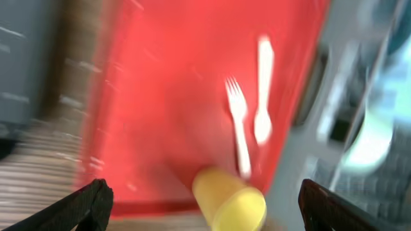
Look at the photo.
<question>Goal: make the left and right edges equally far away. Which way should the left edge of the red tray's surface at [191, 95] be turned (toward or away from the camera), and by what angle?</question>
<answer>turn it 23° away from the camera</answer>
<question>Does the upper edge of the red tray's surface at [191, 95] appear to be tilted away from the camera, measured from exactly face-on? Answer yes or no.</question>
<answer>no</answer>
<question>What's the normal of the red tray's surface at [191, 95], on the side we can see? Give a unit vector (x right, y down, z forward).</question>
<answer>x=0.44, y=0.23, z=-0.87</answer>
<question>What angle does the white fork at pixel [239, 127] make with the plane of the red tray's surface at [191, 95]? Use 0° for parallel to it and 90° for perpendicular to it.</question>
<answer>1°</answer>
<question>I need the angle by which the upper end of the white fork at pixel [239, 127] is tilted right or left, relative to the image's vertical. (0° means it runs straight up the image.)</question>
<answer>6° left</answer>
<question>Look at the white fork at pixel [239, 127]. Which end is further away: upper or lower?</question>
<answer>the lower end</answer>
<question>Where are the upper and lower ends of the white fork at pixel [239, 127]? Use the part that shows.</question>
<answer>[234, 76] and [245, 178]</answer>
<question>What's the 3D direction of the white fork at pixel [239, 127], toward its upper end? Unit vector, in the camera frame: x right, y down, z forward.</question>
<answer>x=-0.16, y=-0.93, z=-0.33</answer>
